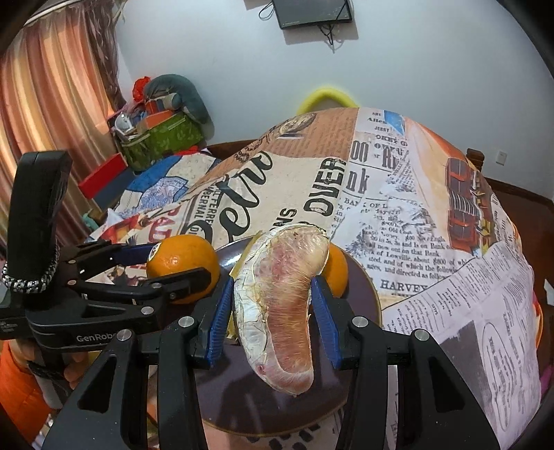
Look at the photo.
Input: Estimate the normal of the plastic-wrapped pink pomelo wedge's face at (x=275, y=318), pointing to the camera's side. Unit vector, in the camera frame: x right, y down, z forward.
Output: x=0.23, y=-0.53, z=-0.82
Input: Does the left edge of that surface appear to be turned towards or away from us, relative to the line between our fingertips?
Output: towards
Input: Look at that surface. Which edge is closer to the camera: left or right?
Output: left
